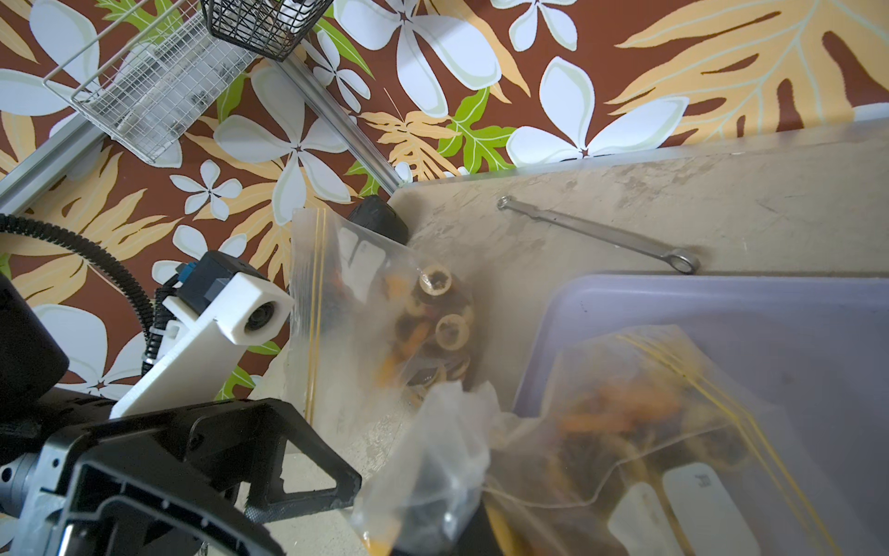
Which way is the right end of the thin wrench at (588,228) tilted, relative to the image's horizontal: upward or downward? downward
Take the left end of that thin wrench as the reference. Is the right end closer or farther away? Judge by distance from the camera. closer
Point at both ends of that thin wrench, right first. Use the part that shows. (701,264) and (497,200)
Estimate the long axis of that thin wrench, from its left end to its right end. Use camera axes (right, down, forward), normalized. (0.42, 0.36, -0.83)
